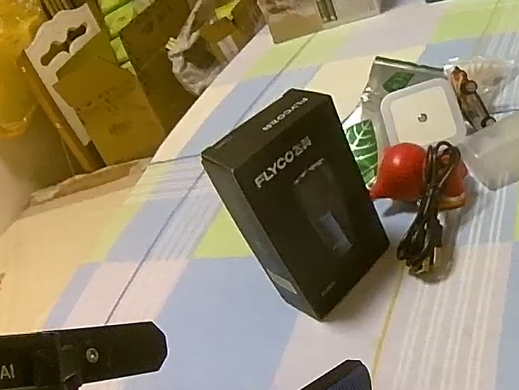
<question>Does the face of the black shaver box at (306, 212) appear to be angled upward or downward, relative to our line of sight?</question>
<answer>downward</answer>
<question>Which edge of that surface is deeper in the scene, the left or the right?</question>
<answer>the right edge</answer>
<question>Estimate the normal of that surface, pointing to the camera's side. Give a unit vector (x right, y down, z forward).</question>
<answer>(0.49, 0.22, -0.84)</answer>
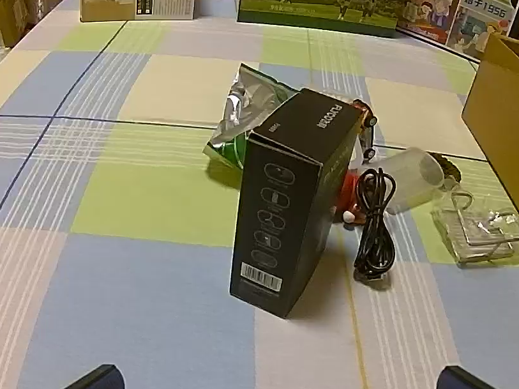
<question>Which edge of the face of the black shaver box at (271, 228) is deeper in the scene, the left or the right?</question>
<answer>the left edge</answer>
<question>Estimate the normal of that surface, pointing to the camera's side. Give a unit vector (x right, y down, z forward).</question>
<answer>(-0.42, 0.51, -0.75)</answer>
